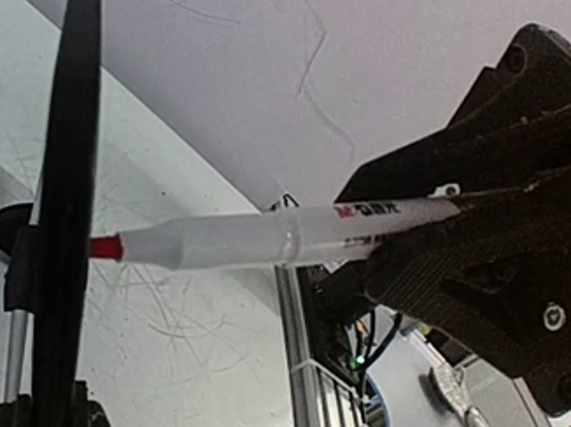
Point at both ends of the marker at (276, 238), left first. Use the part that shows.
(91, 254) and (460, 213)
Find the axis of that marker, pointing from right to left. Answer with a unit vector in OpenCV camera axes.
(-0.83, 0.07, -0.56)
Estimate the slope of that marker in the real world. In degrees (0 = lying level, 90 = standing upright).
31 degrees
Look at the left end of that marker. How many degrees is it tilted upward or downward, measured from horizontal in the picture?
6 degrees down
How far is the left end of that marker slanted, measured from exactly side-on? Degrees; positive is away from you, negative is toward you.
-37
